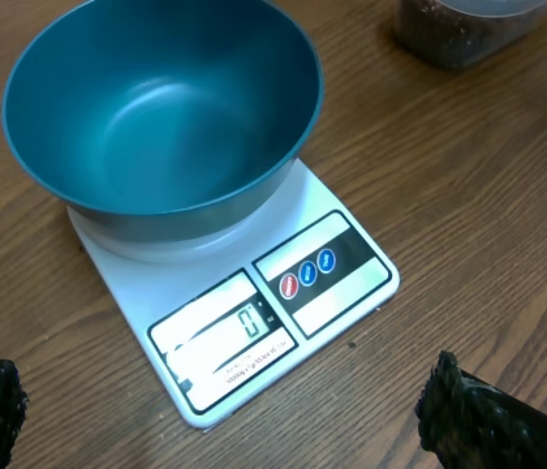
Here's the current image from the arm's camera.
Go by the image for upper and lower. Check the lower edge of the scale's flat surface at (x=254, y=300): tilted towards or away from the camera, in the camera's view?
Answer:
towards
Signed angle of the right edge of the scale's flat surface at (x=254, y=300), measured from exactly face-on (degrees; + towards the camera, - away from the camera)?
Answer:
-4
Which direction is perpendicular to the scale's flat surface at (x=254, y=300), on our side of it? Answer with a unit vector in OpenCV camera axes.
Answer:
(0.10, -0.41, -0.91)
